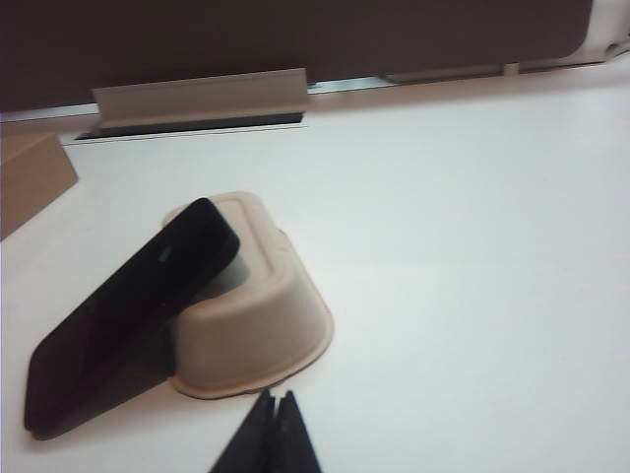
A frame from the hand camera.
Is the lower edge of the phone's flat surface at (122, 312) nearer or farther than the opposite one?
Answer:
Nearer.
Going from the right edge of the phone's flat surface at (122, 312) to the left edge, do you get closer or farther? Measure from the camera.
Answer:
Farther.
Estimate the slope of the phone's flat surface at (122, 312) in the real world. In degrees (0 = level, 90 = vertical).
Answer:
27 deg.
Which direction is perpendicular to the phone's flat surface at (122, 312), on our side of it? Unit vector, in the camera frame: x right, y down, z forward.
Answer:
x=-0.53, y=-0.60, z=-0.60
